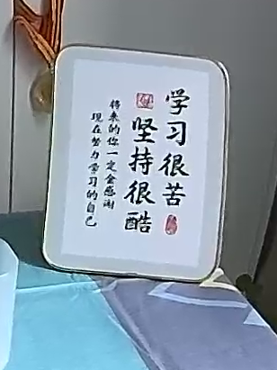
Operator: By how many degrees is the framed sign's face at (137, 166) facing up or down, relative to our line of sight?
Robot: Up by 5°
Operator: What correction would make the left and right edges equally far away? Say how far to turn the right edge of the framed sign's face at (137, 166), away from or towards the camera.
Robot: Turn it towards the camera by 8°
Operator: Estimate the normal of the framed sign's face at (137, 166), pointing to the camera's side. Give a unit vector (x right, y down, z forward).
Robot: [0.14, -0.05, -0.99]
